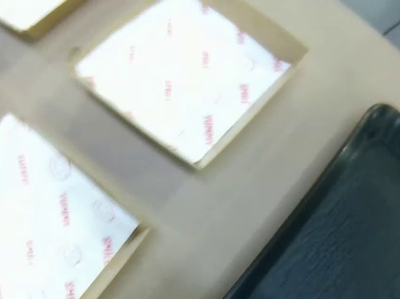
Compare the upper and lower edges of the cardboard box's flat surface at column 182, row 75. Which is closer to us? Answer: lower
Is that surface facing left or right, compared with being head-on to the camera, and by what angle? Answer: right by 3°
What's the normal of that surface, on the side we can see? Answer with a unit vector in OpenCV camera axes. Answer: (0.09, -0.34, -0.94)
